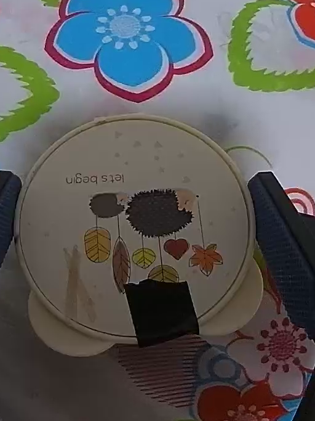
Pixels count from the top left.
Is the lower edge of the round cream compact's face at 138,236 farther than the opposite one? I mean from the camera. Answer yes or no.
no
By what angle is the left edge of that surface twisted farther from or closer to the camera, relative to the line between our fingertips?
farther by 1°
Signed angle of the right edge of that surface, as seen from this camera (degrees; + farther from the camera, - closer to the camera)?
0
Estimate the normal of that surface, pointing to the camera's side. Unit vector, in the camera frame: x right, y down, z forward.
(0.04, -0.27, -0.96)
